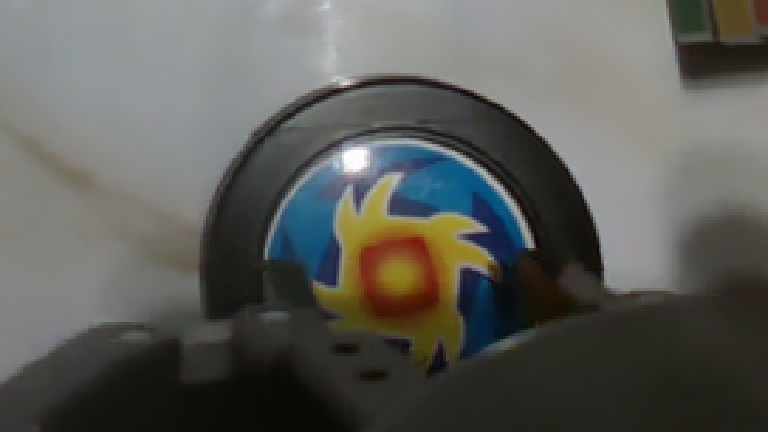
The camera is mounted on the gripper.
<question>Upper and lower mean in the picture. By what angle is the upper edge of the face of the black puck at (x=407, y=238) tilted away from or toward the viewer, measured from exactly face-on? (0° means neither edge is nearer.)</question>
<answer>Toward the viewer by 5 degrees</answer>
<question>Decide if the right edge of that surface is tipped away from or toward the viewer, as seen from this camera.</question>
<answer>Away from the viewer</answer>
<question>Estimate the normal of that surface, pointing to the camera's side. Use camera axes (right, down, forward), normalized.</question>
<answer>x=0.13, y=0.06, z=-0.99</answer>
